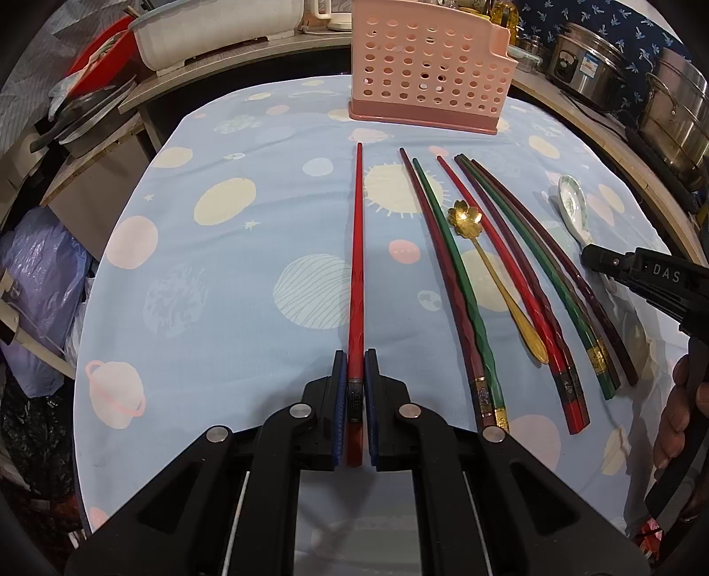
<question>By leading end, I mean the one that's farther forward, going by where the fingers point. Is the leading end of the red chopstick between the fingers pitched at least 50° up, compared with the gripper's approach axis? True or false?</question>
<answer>False</answer>
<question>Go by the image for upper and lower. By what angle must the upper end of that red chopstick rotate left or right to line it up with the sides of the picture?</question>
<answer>Turn it left by 1°</answer>
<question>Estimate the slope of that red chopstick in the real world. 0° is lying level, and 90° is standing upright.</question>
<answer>3°</answer>
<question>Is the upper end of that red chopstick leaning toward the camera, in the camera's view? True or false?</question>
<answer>False</answer>
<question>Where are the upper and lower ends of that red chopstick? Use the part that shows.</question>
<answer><359, 142> and <353, 466></answer>
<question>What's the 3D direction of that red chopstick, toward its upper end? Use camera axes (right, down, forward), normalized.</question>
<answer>(0.02, -0.83, 0.56)</answer>
